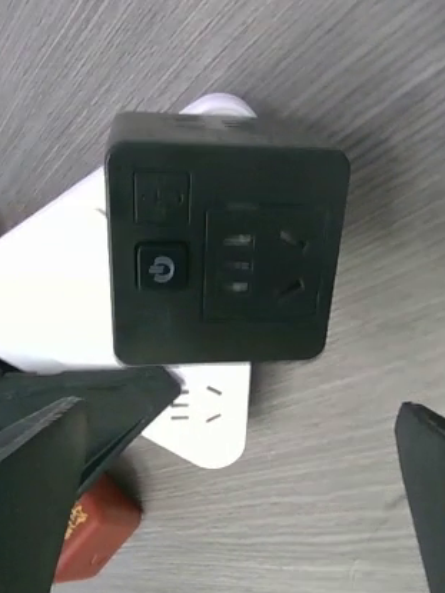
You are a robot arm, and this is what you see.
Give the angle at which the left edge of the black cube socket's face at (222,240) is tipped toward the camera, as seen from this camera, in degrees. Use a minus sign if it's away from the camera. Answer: 6
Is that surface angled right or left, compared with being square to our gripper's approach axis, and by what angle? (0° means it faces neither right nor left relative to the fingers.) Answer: 9° right
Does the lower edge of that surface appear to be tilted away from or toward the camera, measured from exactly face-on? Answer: Away
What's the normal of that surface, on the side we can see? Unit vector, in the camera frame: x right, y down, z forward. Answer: [0.09, 0.33, -0.94]
